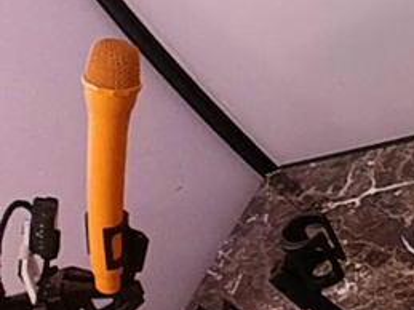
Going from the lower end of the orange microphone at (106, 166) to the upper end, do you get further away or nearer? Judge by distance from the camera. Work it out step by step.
Ends: upper (117, 39); lower (107, 294)
Axis, lower to upper (right, down, forward): [0.14, -0.87, -0.47]
Result: nearer
